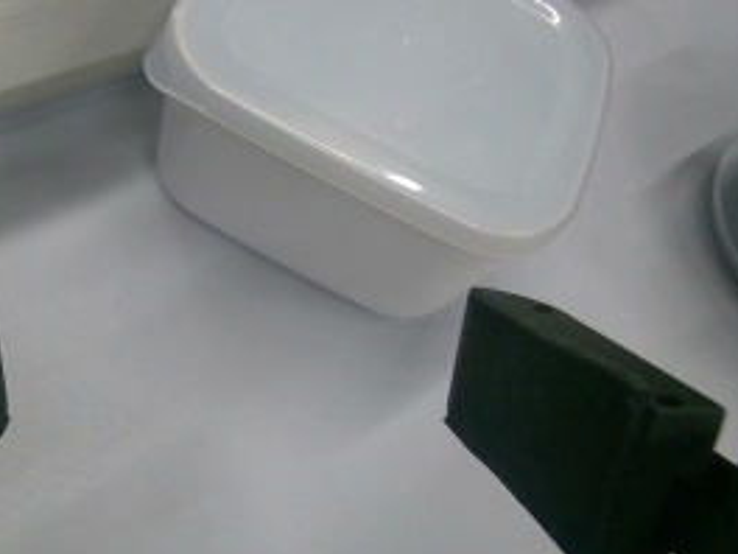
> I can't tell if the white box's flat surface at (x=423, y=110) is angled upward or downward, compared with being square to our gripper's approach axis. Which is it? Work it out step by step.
Normal (right, down, forward): [0.41, -0.48, -0.78]
Fingers: [-0.28, -0.21, 0.94]
Result: upward
